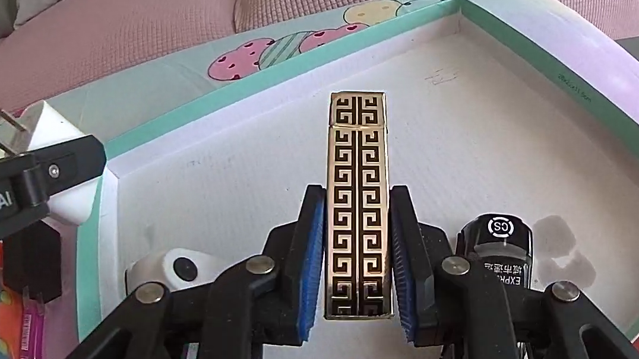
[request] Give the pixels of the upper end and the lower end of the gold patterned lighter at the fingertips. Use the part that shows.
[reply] (362, 91) and (355, 320)
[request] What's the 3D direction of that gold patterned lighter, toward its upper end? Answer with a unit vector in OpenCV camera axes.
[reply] x=0.08, y=-0.92, z=0.38
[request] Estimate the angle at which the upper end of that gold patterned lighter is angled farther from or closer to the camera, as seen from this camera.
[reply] Farther from the camera by 21 degrees
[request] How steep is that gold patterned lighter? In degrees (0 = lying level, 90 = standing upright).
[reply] 12 degrees
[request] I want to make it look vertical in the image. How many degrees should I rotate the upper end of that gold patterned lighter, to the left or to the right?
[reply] Turn it to the left by 2 degrees
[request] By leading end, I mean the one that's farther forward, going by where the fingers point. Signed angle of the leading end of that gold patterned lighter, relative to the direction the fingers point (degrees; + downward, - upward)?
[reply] -40
